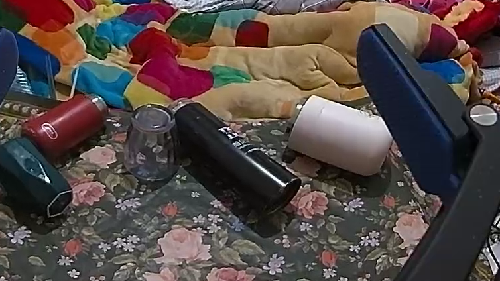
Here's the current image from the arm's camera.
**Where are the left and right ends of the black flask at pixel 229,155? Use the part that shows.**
172,103 and 288,203

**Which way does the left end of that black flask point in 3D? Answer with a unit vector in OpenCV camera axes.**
(-0.68, -0.58, 0.46)

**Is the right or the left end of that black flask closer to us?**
Right.

